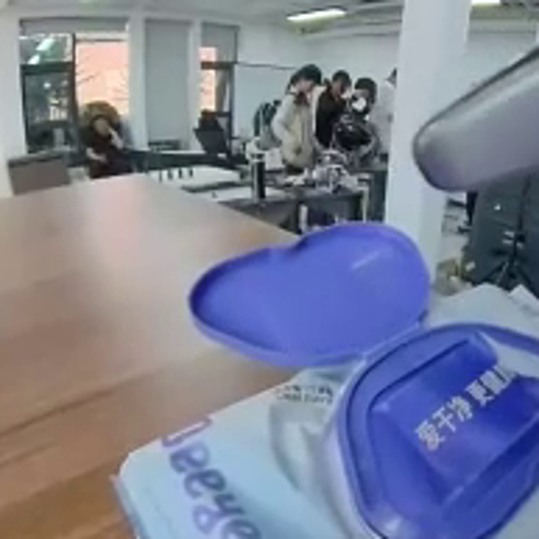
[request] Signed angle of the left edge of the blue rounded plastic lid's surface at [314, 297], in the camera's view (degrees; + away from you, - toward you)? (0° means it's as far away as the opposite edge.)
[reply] 3
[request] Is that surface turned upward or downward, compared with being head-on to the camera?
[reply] Upward
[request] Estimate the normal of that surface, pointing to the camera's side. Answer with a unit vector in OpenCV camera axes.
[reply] x=-0.09, y=-0.81, z=-0.58
